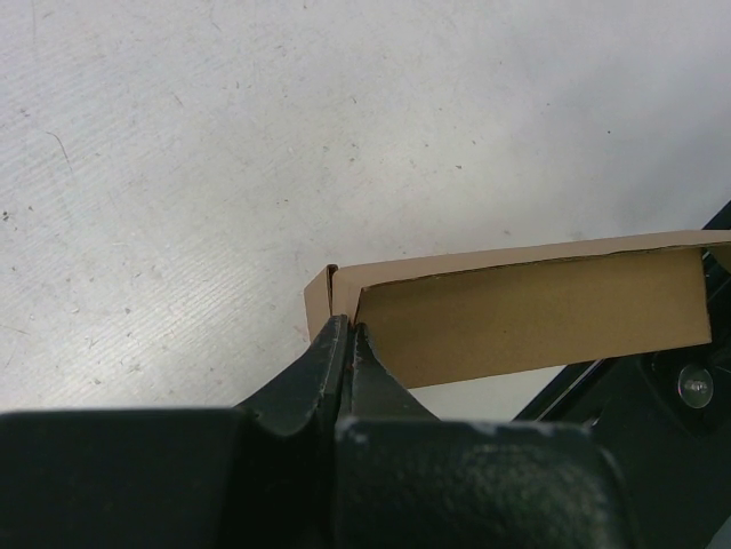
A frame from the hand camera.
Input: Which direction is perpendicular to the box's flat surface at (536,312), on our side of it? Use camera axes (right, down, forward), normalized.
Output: [0.19, -0.03, -0.98]
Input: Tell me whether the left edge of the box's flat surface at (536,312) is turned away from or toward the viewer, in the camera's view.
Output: toward
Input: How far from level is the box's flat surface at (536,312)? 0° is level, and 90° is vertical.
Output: 6°
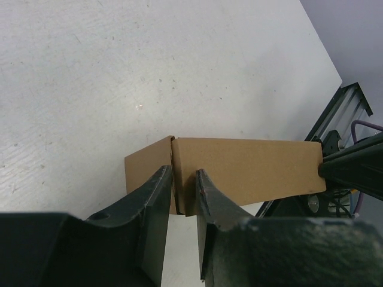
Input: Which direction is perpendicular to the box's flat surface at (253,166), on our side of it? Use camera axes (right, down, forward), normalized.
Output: [0.55, -0.21, -0.81]
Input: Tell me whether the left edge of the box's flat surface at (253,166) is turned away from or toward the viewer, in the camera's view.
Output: toward
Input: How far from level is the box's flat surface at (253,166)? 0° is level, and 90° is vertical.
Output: 0°
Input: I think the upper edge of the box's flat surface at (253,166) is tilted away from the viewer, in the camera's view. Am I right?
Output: yep
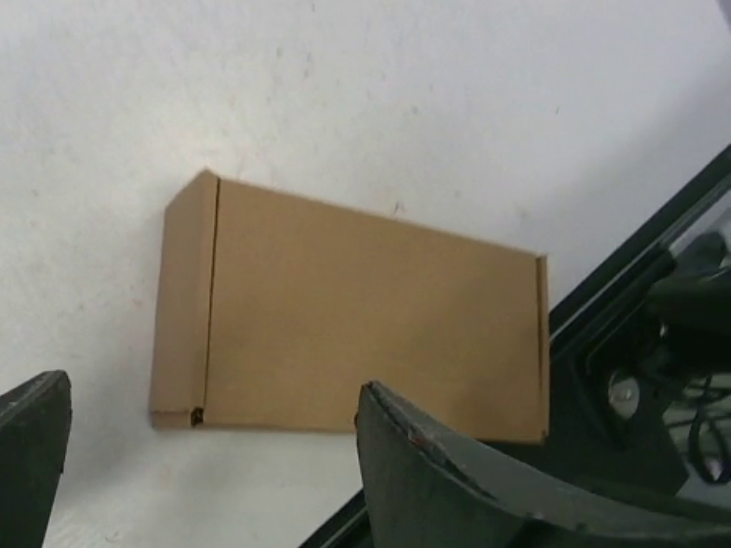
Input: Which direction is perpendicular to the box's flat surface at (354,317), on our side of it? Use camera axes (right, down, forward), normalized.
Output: [0.60, -0.16, -0.78]
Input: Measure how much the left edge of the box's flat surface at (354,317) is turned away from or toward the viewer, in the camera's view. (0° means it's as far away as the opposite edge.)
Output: toward by 36°
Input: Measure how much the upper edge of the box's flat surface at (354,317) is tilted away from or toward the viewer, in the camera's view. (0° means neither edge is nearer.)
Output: away by 7°
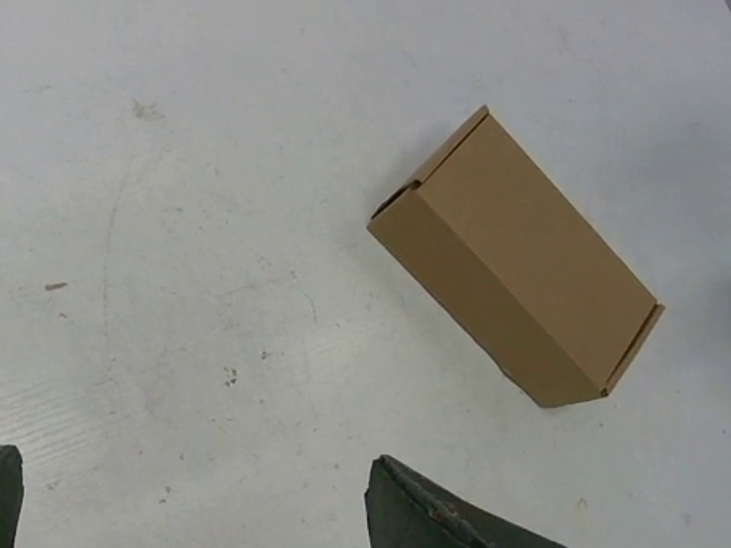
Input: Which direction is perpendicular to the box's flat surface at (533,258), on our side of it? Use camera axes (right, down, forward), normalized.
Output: [0.50, -0.34, -0.80]
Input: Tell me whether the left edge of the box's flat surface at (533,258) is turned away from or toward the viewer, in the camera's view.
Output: toward
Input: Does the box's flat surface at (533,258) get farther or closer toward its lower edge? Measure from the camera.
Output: closer
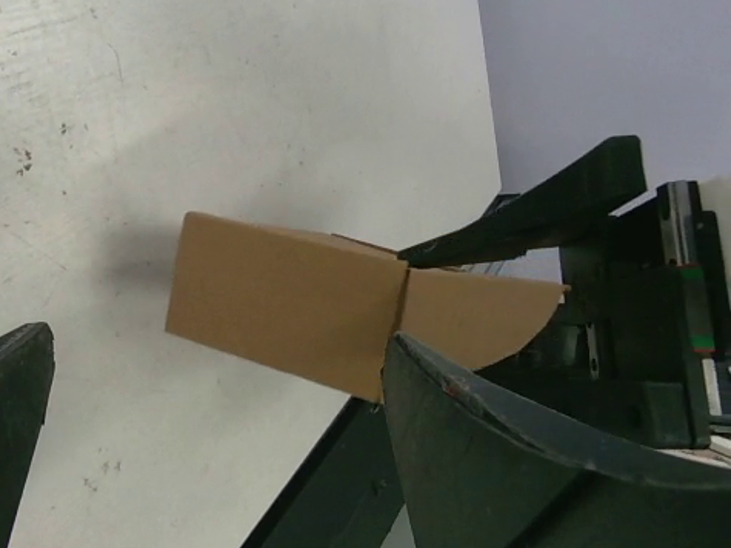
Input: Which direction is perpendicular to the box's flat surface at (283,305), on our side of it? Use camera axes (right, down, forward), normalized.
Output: [-0.14, 0.15, -0.98]
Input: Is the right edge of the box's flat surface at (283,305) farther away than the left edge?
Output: nope
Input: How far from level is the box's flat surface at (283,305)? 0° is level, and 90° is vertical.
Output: 71°
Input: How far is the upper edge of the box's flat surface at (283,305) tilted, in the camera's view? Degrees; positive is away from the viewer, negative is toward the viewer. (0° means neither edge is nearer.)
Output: -12
